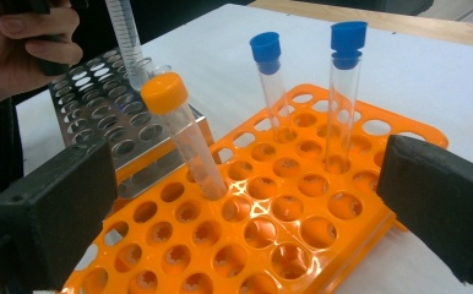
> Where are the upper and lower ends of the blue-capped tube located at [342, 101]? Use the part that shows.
[350, 22] and [334, 173]
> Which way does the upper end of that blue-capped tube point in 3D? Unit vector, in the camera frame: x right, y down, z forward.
x=-0.14, y=-0.80, z=-0.59
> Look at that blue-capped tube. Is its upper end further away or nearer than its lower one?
nearer
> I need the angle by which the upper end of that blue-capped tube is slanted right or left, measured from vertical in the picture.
6 deg right
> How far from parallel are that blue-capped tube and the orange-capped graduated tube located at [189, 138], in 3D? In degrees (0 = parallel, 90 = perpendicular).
11 deg
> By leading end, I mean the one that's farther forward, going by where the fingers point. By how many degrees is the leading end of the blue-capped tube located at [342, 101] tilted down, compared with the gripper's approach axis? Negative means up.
72
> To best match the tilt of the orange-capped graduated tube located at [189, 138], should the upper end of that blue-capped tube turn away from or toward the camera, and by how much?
turn it 11 deg toward the camera
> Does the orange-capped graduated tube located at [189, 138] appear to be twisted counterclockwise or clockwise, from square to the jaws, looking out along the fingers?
counterclockwise
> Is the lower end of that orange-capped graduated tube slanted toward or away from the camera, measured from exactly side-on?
away
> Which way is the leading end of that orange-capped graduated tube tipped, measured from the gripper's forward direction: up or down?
down
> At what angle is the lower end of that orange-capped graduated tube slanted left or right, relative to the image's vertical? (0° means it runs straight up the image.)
28 deg right
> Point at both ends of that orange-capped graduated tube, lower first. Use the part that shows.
[220, 198] and [155, 76]
